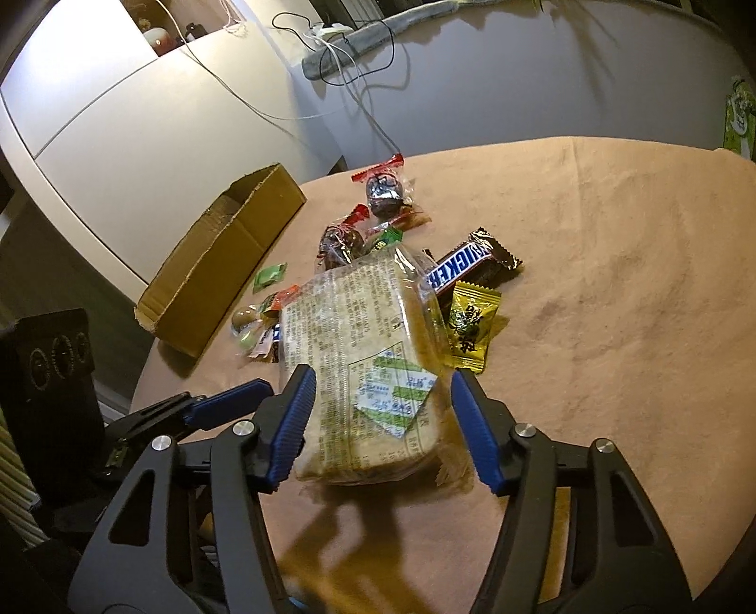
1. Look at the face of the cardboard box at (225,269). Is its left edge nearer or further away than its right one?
Nearer.
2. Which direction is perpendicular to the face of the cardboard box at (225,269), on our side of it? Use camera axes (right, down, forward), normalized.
[0.84, 0.17, -0.51]
